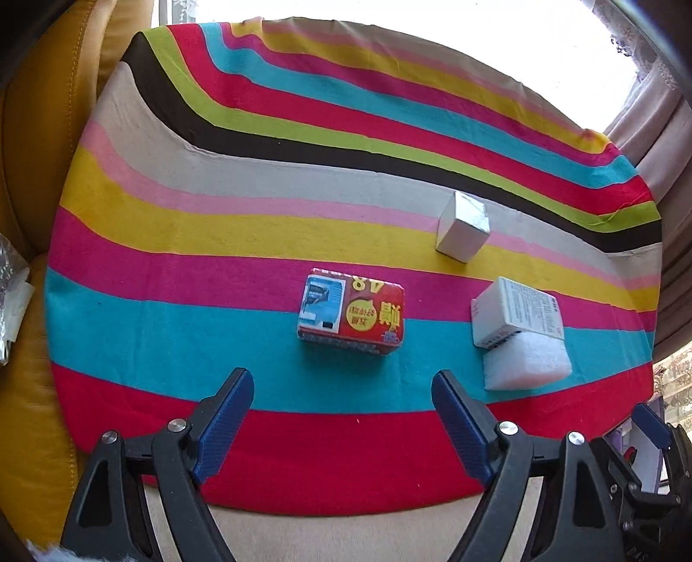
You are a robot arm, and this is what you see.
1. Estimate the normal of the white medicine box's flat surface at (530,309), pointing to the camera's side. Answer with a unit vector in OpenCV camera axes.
x=0.15, y=-0.52, z=-0.84
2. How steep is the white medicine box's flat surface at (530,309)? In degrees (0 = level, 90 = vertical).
1°
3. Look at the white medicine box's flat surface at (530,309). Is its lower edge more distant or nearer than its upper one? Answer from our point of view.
Nearer
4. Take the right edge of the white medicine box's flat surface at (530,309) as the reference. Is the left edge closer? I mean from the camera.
Yes
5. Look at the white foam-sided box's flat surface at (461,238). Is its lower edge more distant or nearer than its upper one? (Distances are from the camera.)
More distant
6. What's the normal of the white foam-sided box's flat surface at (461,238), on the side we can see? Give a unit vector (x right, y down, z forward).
x=-0.30, y=0.72, z=-0.62
